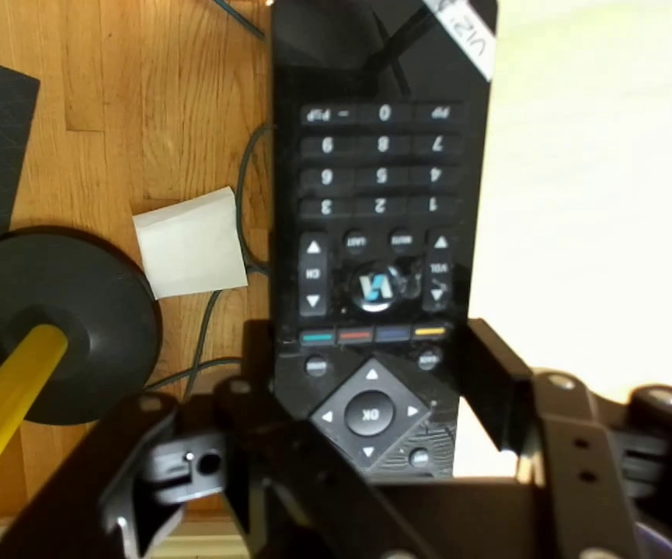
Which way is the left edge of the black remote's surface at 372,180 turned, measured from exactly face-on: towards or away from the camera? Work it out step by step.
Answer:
Normal (right, down, forward): [0.22, 0.26, -0.94]
Result: Towards.
